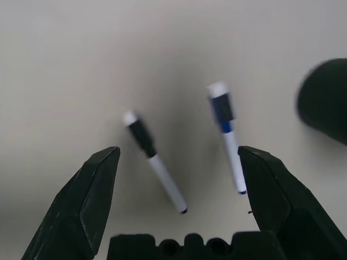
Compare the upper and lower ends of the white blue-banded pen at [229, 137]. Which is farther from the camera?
lower
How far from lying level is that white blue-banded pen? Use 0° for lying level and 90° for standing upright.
4 degrees
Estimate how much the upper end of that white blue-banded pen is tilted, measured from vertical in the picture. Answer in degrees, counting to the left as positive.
14
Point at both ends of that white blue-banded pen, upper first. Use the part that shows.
[215, 83] and [243, 194]
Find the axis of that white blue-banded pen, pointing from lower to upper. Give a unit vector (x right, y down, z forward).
[-0.31, -0.80, -0.50]
